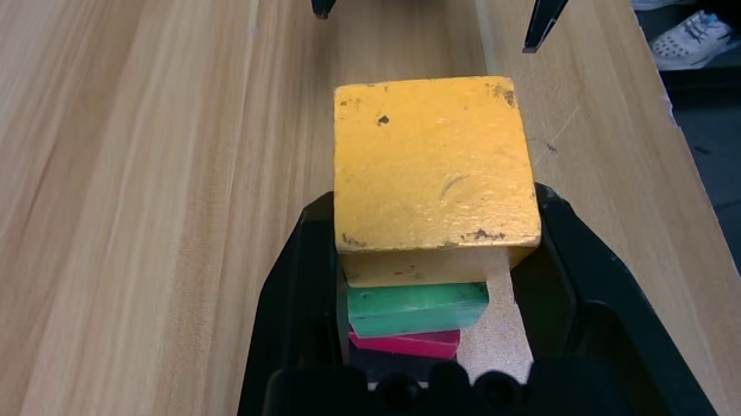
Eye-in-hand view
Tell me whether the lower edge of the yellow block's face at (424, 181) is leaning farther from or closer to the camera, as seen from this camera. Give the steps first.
Normal (right, down, forward): (-0.06, -0.33, -0.94)
Result: closer to the camera

